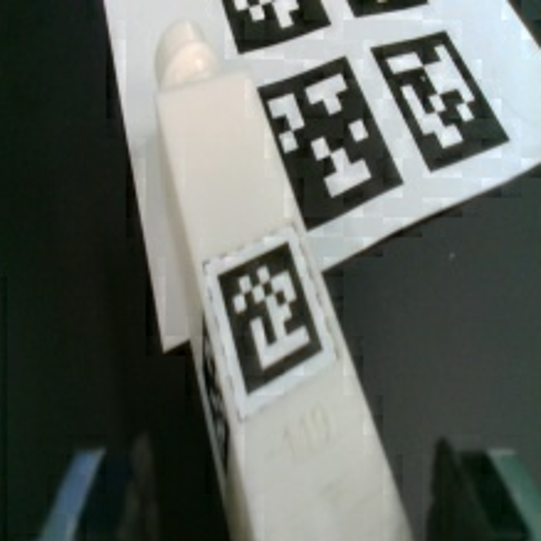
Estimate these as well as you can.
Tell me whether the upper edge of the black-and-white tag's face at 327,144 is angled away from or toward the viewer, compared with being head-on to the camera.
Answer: Away.
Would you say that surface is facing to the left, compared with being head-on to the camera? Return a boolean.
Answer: False
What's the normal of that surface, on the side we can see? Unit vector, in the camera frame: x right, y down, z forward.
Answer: x=0.12, y=-0.60, z=-0.79
